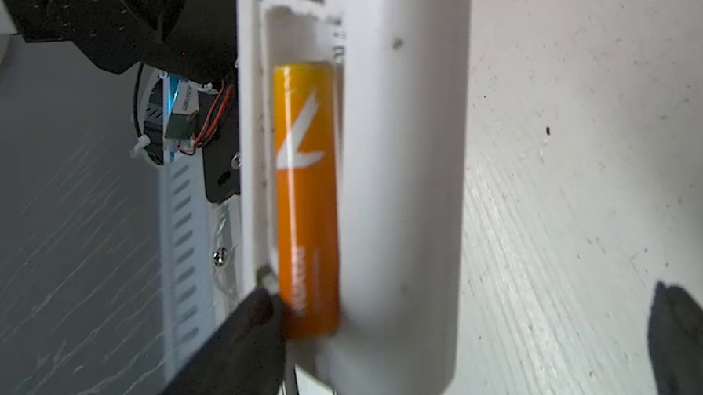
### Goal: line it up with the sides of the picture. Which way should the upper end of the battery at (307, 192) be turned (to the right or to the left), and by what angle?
Turn it 2 degrees right.

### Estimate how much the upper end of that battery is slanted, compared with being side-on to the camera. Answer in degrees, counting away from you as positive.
-21

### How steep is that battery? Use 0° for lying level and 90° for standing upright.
27 degrees.

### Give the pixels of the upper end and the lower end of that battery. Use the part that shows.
(303, 63) and (312, 338)

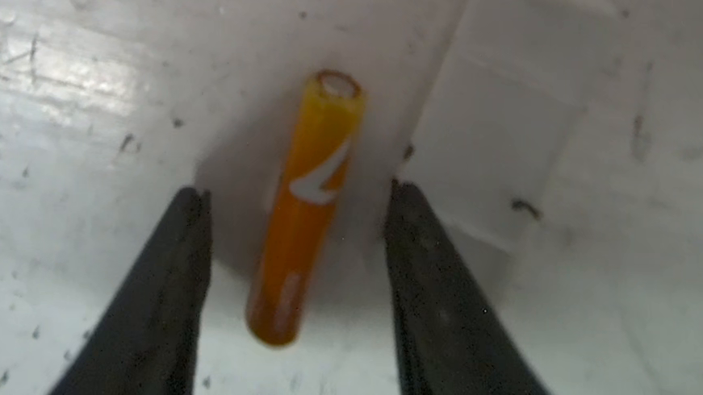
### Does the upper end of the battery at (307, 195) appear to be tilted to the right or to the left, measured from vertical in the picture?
Right.

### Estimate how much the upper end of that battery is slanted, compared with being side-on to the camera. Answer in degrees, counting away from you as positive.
-36

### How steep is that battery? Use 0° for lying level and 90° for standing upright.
1 degree.

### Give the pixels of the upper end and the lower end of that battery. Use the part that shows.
(345, 74) and (262, 341)

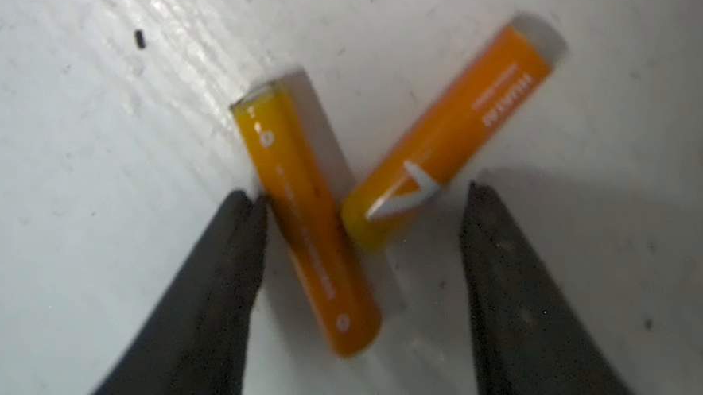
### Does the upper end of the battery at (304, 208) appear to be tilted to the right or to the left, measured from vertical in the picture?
Left.

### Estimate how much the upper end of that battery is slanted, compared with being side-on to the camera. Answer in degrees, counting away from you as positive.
-22

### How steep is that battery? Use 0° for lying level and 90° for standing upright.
0 degrees.

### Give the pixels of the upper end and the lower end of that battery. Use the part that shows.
(256, 88) and (361, 350)

